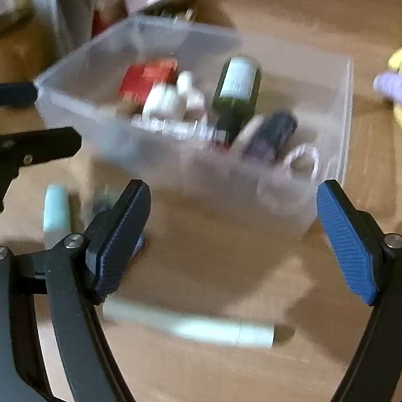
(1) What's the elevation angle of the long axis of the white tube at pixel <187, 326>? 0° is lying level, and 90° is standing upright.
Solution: 1°.
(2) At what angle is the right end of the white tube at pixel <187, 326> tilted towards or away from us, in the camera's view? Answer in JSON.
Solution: {"direction": "towards", "degrees": 10}
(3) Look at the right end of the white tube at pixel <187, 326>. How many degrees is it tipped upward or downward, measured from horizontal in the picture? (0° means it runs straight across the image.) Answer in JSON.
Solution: {"direction": "down", "degrees": 12}
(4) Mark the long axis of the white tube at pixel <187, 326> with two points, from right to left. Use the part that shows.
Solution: <273, 337> and <104, 302>
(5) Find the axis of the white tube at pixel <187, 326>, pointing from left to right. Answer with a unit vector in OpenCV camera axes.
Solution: [0.97, 0.14, -0.18]
